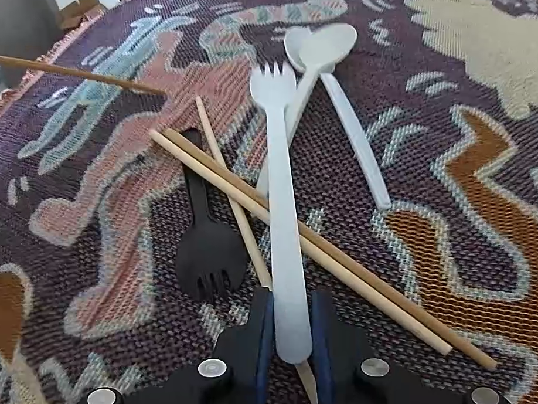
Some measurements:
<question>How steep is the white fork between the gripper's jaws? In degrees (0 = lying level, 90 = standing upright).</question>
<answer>4°</answer>
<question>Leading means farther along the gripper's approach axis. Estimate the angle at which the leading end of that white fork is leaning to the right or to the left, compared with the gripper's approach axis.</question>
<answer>5° to the left</answer>
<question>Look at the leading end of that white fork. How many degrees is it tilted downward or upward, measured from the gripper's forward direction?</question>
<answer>35° upward</answer>
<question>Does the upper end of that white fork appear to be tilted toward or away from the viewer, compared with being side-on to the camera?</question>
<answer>Away from the viewer</answer>
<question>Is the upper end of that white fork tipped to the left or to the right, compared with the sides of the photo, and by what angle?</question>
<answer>4° to the left</answer>
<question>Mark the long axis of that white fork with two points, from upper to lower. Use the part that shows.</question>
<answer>(272, 64) and (294, 364)</answer>
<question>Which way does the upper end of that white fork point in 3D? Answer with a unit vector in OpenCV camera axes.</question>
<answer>(-0.03, -0.75, 0.66)</answer>
